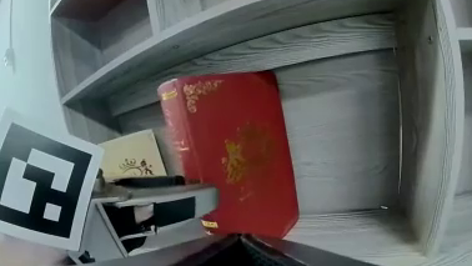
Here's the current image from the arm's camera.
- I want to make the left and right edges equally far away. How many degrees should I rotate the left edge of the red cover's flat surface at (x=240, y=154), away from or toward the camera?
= turn it 44° away from the camera
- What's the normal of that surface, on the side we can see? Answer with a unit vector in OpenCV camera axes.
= x=0.67, y=-0.04, z=-0.74
